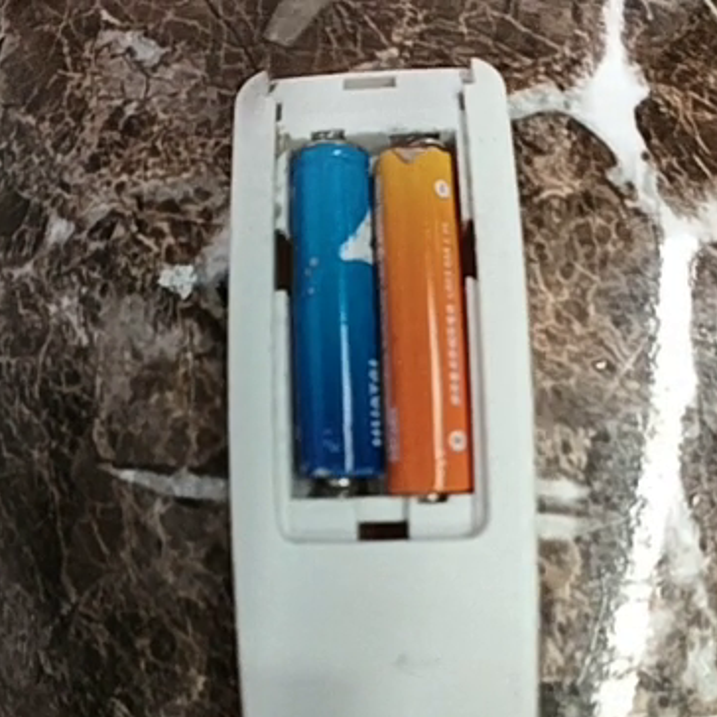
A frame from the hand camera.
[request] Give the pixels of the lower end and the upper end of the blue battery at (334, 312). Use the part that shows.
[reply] (339, 483) and (330, 140)
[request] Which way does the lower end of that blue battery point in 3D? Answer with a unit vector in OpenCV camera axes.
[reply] (0.03, 0.98, -0.18)
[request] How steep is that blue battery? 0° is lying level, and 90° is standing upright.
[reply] 0°
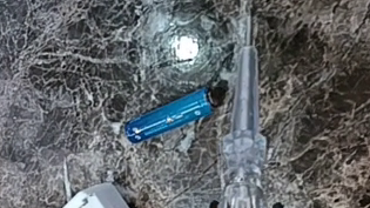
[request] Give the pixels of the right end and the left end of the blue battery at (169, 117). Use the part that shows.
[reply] (212, 98) and (126, 135)
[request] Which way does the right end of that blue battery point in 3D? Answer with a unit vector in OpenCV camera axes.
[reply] (0.80, -0.36, -0.47)
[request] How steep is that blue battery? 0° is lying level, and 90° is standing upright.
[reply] 1°
